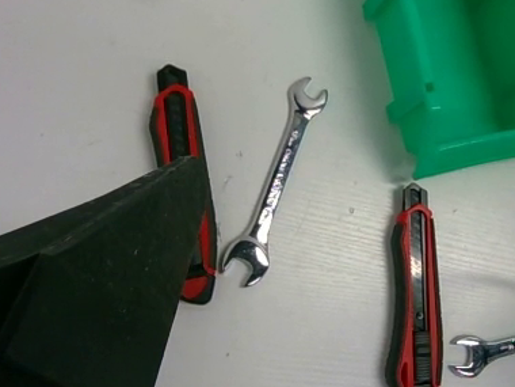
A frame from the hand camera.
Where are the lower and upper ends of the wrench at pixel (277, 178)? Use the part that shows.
(240, 284) and (313, 79)

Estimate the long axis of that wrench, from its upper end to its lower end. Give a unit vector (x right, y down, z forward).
[-0.33, 0.93, -0.15]

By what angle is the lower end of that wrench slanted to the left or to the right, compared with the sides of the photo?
To the left by 20 degrees.

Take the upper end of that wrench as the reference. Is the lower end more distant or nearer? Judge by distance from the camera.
Nearer.

